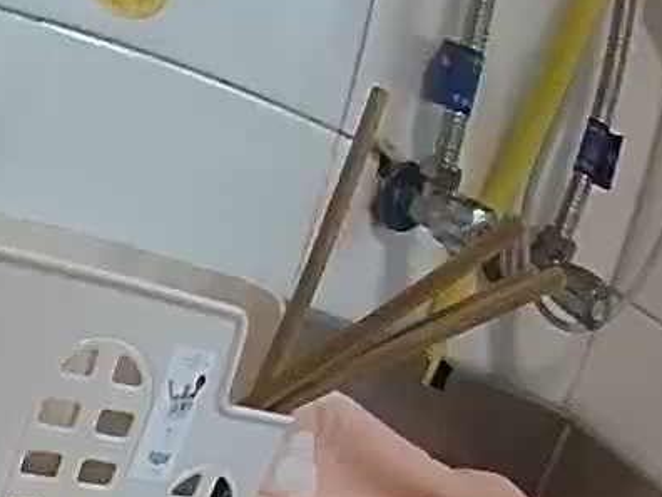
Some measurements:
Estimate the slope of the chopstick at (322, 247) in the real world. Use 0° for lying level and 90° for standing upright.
74°
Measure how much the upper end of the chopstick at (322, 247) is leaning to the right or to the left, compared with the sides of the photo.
22° to the right
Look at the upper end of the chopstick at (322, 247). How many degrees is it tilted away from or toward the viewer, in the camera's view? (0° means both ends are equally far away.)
11° away from the viewer
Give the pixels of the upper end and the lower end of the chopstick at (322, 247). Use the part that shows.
(382, 87) and (253, 406)
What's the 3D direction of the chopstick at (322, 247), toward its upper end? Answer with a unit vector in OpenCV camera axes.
(0.43, -0.88, 0.19)
